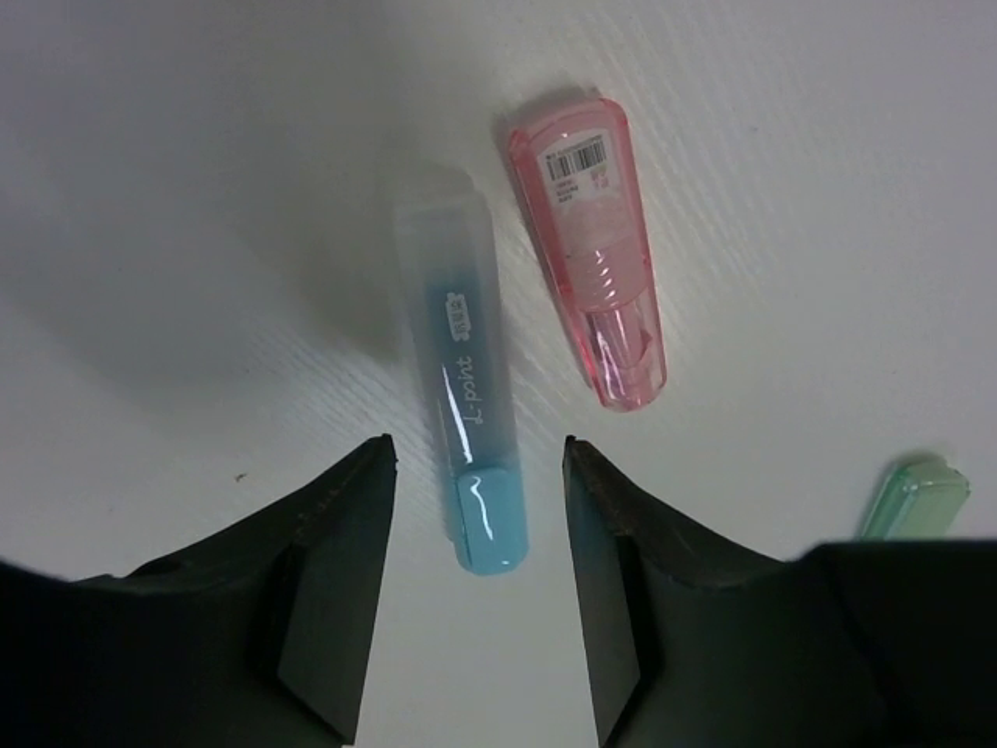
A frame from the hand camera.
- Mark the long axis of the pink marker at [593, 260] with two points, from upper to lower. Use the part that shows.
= [553, 99] and [630, 411]
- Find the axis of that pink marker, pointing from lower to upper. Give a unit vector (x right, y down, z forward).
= [-0.30, -0.79, -0.53]
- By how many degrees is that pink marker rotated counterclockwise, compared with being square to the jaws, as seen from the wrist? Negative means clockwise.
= 18
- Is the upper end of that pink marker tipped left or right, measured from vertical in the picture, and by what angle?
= Left by 14°
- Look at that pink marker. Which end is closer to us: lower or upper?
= Upper
